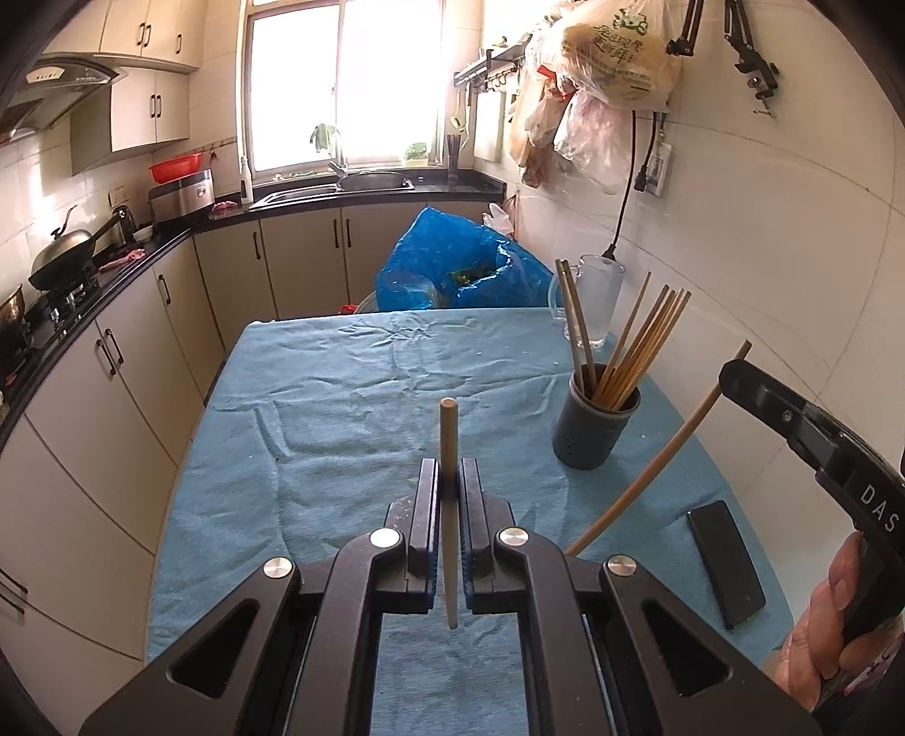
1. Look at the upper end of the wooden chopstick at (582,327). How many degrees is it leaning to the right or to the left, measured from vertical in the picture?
13 deg left
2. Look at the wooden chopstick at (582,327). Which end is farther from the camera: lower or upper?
lower
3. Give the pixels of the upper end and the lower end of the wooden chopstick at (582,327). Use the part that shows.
(563,259) and (596,396)
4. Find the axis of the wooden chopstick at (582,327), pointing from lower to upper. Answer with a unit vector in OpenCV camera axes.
(-0.31, -0.92, -0.24)
